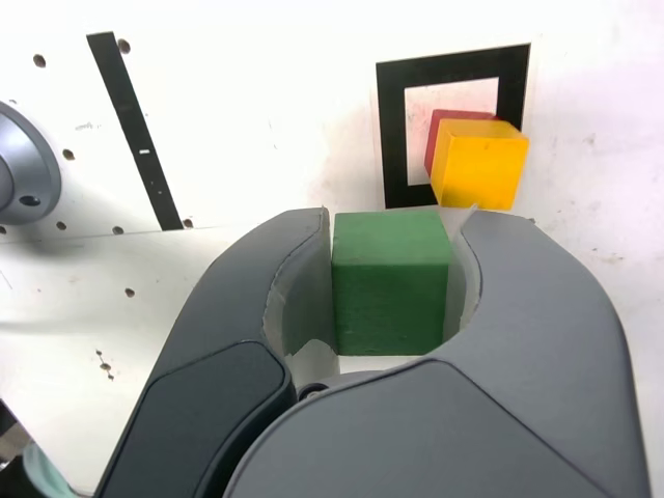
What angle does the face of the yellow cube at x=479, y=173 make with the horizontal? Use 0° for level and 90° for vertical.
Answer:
1°
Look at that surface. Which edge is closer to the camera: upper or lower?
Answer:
Upper
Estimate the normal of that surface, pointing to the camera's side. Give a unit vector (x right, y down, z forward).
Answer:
x=-0.09, y=0.51, z=-0.85
